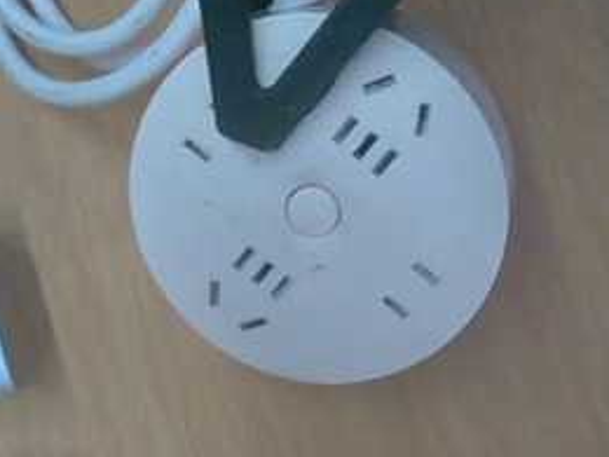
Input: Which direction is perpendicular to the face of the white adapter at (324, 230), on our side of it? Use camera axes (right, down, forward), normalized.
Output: [-0.23, 0.26, -0.94]
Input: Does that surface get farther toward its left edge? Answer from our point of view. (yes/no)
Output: yes
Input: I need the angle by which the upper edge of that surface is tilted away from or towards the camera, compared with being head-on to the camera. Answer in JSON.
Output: {"direction": "towards", "degrees": 16}
